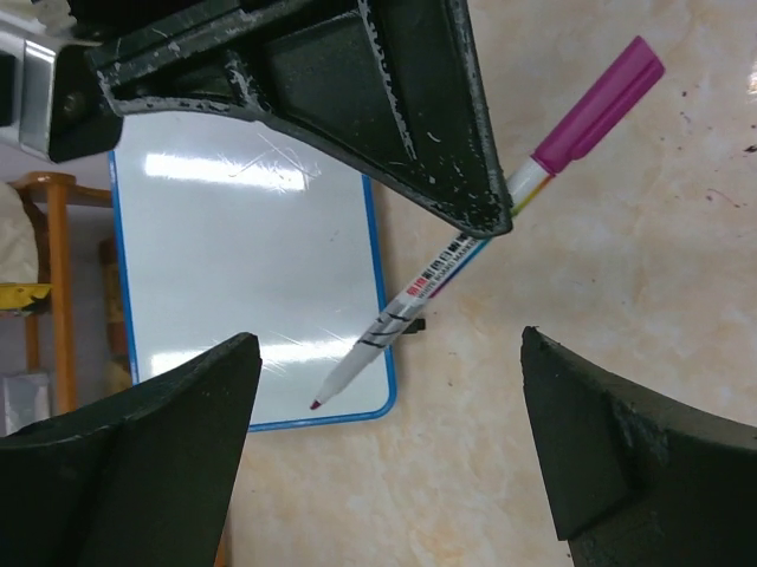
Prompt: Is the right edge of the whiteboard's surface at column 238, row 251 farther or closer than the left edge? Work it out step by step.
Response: Normal (right, down, forward): (-0.08, -0.02, -1.00)
Result: closer

